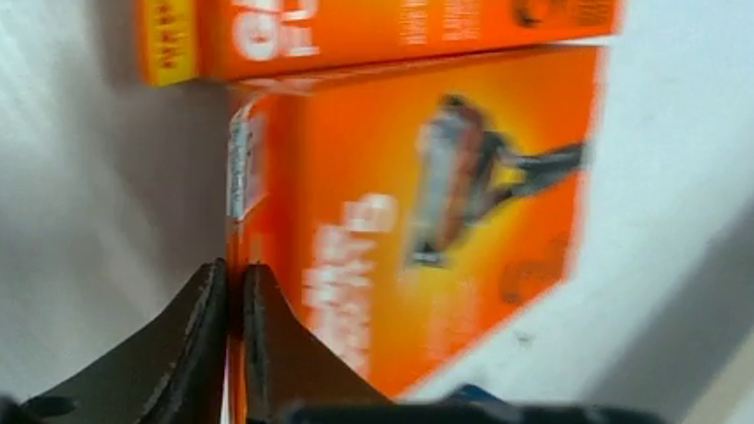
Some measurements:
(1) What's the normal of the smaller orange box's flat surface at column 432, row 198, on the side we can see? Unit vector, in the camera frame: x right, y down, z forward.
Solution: x=0.73, y=0.20, z=-0.65
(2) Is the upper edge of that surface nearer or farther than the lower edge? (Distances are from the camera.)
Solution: Nearer
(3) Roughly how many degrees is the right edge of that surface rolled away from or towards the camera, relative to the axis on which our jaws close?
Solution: Away by 39 deg
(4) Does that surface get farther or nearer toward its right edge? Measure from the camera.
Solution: Farther
